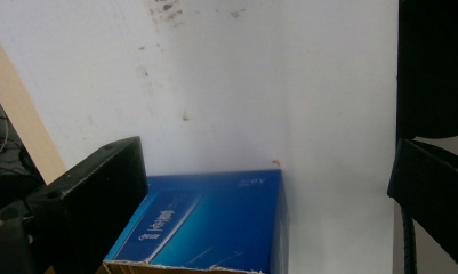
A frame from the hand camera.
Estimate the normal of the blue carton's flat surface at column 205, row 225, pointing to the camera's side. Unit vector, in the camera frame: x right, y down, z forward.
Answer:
x=-0.17, y=-0.93, z=-0.33
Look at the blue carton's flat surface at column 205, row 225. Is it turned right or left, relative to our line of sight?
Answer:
left
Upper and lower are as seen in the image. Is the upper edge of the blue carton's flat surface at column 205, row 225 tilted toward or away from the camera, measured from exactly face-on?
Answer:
away
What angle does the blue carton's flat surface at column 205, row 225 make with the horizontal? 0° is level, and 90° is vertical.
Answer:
89 degrees
